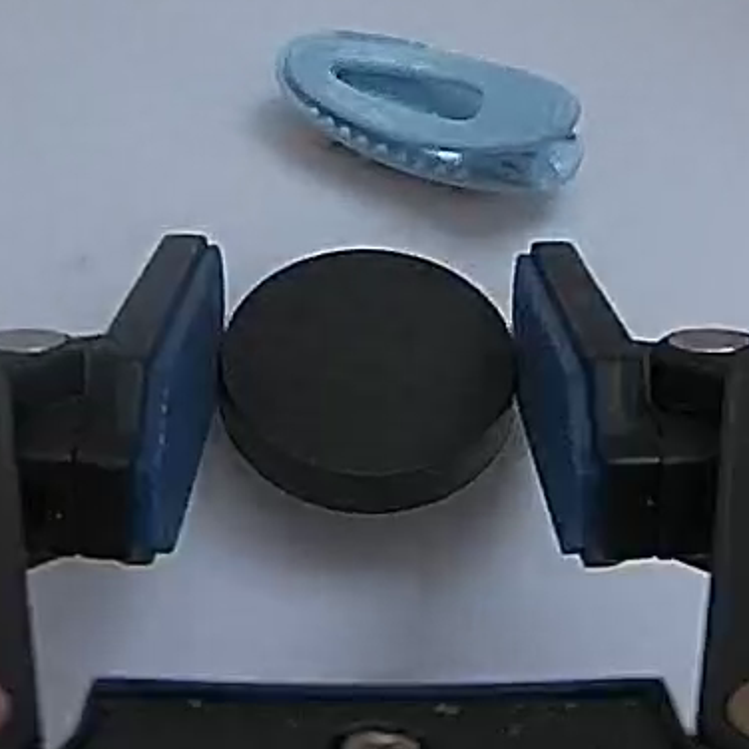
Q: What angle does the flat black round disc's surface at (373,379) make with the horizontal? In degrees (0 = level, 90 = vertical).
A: 4°
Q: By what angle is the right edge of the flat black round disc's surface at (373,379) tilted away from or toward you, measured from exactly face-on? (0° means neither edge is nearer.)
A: 3° away from me
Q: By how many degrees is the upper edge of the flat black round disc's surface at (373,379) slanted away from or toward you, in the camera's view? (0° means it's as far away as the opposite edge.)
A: 24° away from me
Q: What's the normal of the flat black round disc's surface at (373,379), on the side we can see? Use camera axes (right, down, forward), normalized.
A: [0.04, -0.41, -0.91]
